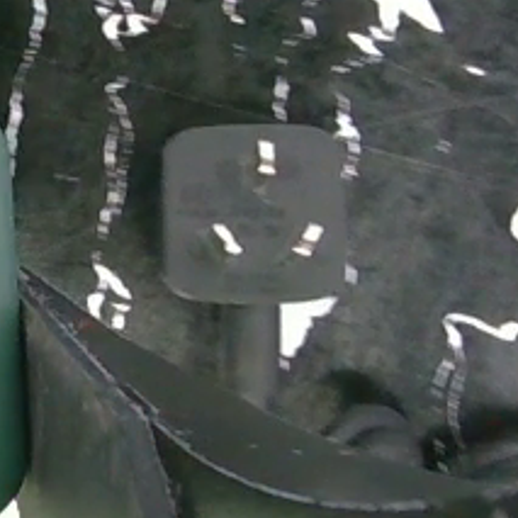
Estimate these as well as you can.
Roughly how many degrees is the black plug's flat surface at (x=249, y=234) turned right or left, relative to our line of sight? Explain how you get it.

Normal (right, down, forward): (0.11, 0.19, -0.98)
Result: 6° right

